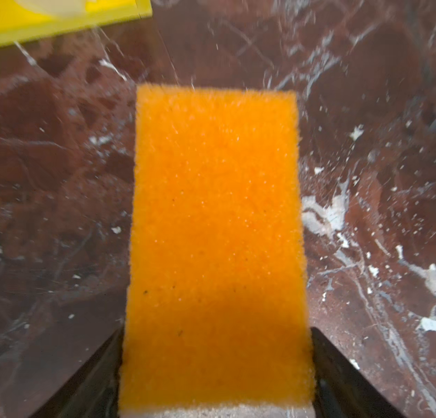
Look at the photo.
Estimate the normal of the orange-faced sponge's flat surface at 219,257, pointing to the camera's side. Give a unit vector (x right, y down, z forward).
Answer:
[0.10, -0.19, -0.98]
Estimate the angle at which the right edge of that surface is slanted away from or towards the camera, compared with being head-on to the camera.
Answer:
Away by 6°
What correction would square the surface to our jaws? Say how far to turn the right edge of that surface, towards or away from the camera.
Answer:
Turn it towards the camera by 5°
